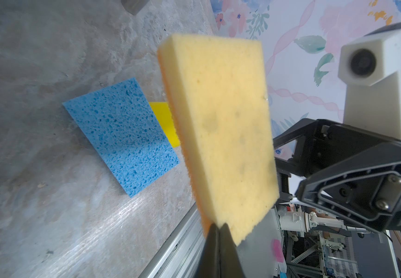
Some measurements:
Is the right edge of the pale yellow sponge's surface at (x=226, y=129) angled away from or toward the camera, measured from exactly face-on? away
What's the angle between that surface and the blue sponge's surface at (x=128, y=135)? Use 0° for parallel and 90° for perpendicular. 6°
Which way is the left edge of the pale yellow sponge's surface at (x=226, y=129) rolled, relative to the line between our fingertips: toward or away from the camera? toward
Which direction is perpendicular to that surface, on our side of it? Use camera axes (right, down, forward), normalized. x=0.57, y=0.01, z=-0.82
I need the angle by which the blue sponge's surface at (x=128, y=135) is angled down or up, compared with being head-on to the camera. down by 1°
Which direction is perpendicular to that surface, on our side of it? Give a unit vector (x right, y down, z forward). x=0.49, y=0.03, z=-0.87
